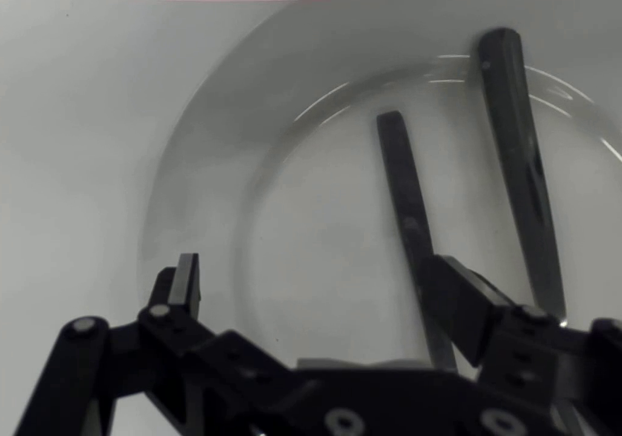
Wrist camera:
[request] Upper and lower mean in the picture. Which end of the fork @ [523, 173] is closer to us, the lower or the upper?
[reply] the upper end
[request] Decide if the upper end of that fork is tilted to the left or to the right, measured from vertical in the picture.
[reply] to the left
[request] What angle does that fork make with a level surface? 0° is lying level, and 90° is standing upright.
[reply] 3°
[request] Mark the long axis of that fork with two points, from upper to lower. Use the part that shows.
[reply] [492, 29] and [555, 320]
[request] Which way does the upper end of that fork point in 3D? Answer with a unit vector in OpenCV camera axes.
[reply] x=-0.25, y=-0.96, z=-0.14
